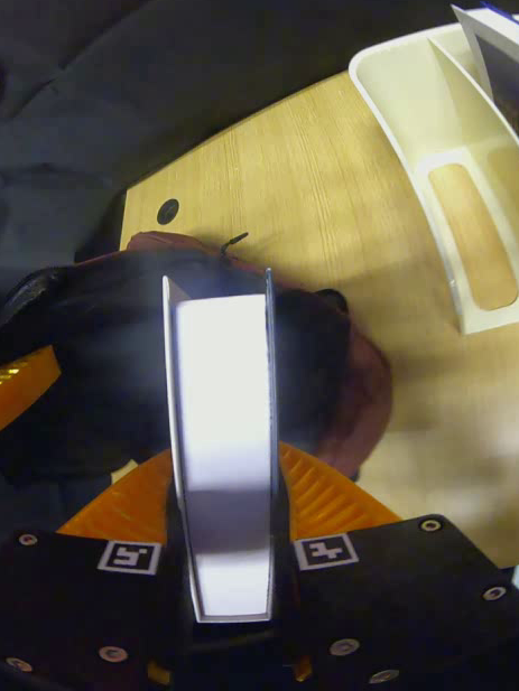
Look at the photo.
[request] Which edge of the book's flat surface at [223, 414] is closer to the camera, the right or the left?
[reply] right
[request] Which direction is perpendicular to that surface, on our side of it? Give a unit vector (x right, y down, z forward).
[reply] x=-0.08, y=-0.01, z=-1.00
